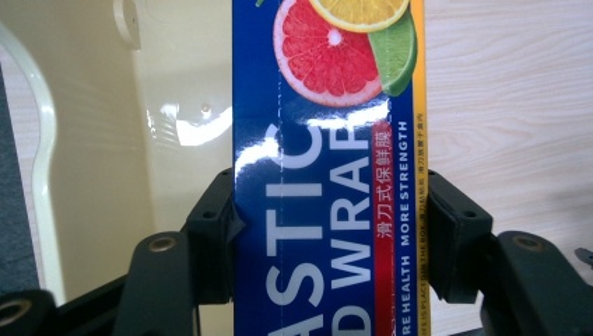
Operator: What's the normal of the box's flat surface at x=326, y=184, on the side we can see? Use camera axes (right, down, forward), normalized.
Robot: x=0.03, y=-0.04, z=-1.00
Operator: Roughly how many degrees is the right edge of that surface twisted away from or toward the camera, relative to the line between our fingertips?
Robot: 2 degrees away
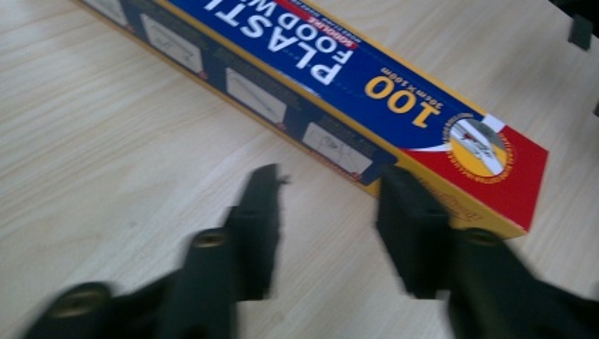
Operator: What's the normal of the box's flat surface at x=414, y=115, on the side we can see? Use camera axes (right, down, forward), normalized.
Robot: x=0.20, y=-0.34, z=-0.92
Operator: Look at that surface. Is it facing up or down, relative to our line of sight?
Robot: up
